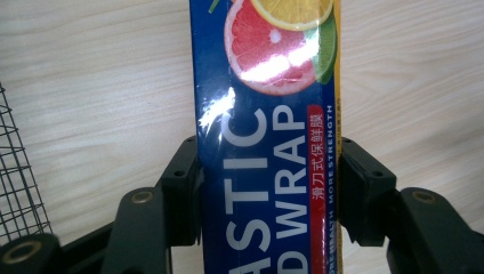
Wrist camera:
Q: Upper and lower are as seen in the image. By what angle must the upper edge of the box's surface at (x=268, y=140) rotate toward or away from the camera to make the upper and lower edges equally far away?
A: Turn it away from the camera by 3 deg.
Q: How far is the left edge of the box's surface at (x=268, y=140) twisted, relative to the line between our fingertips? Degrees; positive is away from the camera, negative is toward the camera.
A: 2
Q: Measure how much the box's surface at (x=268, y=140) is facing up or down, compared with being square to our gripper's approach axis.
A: Up by 16 deg.
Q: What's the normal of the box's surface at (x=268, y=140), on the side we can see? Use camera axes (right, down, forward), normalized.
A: (-0.03, 0.03, -1.00)
